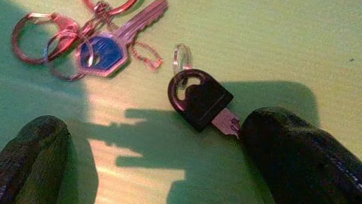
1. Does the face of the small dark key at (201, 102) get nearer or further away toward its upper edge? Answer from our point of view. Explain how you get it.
Normal (right, down, forward): x=0.05, y=-0.33, z=-0.94
Result: further away
